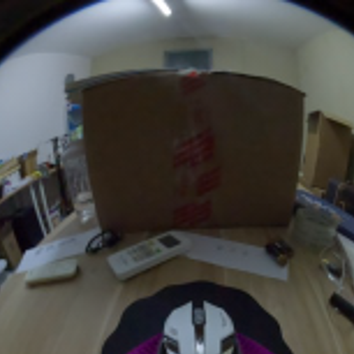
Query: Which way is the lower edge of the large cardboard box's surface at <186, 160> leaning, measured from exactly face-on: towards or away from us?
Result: away
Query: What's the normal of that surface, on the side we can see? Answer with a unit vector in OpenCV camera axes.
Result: (-0.02, 0.24, -0.97)
